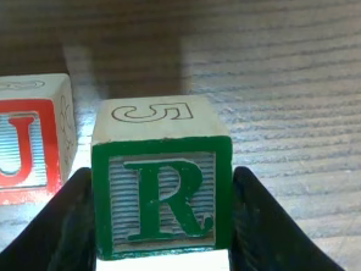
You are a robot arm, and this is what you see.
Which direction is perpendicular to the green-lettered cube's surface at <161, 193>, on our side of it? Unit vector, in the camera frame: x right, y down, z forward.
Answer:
[0.11, 0.26, -0.96]
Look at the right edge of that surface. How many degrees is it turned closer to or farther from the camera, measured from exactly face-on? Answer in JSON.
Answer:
{"direction": "farther", "degrees": 4}
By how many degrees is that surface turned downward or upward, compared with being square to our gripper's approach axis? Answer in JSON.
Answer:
{"direction": "up", "degrees": 23}
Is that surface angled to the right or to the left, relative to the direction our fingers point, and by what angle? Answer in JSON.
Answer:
{"direction": "right", "degrees": 3}
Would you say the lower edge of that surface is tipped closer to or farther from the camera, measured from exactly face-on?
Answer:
farther
